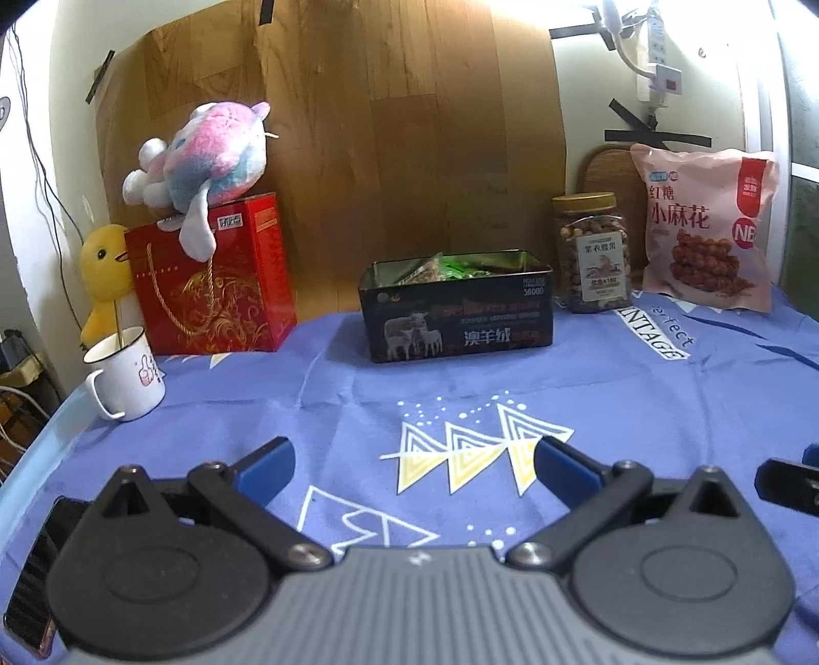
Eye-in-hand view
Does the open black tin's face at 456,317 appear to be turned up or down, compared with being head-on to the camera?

down

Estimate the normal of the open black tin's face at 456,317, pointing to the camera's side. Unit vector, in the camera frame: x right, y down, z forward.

(-0.01, 0.38, -0.92)

